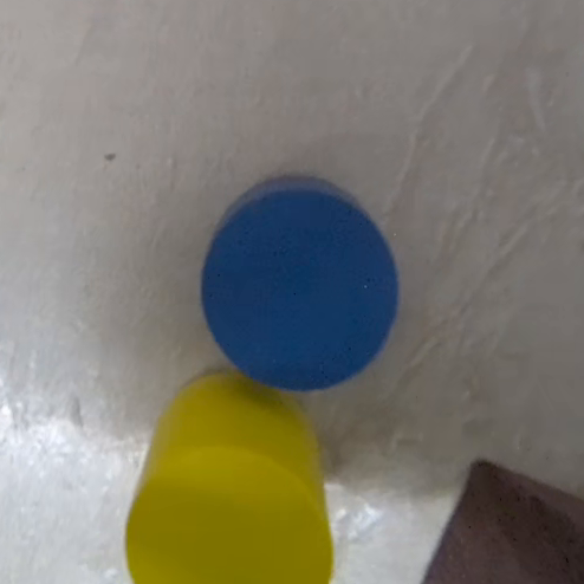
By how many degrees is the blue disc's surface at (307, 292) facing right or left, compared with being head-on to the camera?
right by 1°

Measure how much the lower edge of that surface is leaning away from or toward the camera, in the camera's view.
away by 14°

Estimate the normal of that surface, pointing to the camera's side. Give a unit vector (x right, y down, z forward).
(0.00, 0.23, -0.97)

